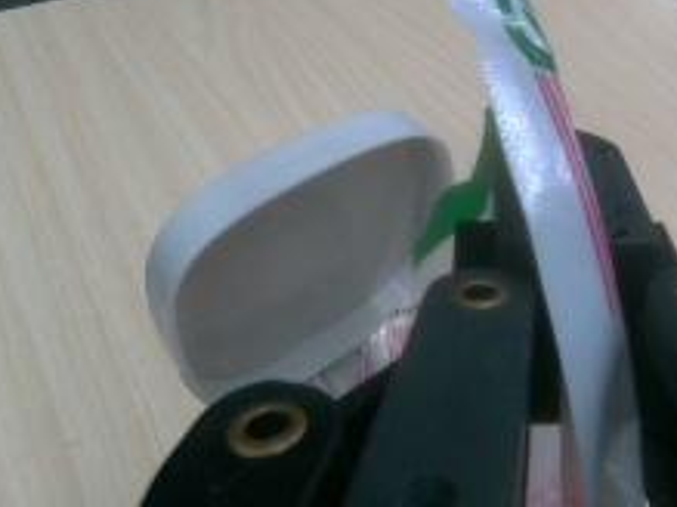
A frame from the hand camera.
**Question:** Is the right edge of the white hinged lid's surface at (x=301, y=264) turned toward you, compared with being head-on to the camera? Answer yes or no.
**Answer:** no

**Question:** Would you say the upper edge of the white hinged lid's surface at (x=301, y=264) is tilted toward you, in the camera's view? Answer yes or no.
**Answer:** yes

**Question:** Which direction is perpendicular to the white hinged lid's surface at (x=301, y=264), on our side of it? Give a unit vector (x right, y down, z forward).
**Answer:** x=0.60, y=0.68, z=-0.41

